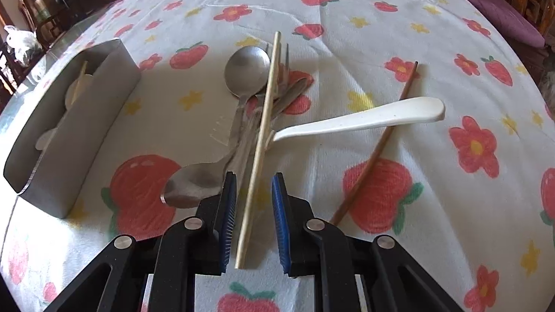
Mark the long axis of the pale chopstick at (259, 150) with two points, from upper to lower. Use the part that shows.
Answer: (280, 31) and (237, 268)
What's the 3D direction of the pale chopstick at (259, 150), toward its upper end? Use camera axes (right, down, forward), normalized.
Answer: [0.13, -0.92, 0.38]
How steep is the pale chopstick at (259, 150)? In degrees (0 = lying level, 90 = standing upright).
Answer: 6°.
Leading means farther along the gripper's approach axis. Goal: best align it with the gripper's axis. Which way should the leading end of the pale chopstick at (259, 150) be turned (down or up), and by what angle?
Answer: Turn it down by 46°.
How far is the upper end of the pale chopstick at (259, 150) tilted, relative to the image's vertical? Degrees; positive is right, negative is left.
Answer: 10
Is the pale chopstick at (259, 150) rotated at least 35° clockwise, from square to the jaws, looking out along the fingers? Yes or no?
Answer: No.
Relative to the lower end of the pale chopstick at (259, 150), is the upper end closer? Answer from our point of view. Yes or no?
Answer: No.
